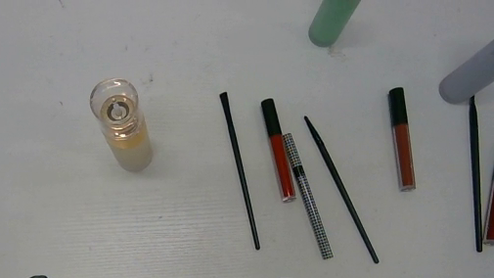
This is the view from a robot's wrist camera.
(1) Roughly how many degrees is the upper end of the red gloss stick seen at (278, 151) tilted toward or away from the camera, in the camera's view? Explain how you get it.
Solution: Ends: upper (265, 99); lower (291, 201)
Axis, lower to upper (right, down, forward): (-0.24, -0.92, 0.32)
Result: 16° away
